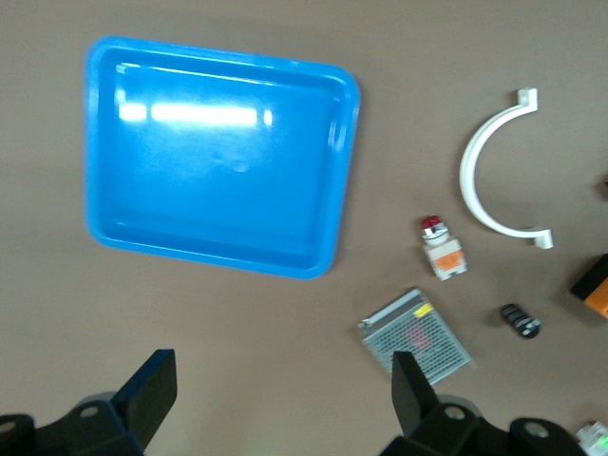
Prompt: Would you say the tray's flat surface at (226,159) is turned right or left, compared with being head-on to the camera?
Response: Left

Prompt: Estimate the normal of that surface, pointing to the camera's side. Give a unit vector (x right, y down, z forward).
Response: [-0.07, 0.22, -0.97]

